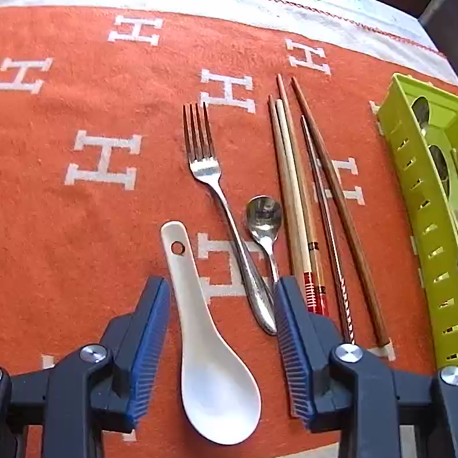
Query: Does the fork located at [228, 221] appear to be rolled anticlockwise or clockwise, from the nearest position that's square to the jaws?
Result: anticlockwise
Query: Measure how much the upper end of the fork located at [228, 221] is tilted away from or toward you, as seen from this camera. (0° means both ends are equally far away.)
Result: away by 22°
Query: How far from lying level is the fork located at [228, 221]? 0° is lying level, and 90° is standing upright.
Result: 1°
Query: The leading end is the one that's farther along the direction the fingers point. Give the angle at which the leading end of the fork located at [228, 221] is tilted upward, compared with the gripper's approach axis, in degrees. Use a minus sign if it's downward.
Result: 48
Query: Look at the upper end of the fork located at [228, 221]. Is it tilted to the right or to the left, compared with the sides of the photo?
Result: left
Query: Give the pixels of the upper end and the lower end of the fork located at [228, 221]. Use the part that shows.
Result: [182, 106] and [275, 334]
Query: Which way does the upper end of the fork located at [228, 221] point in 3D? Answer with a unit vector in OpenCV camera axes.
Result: [-0.35, -0.88, 0.32]
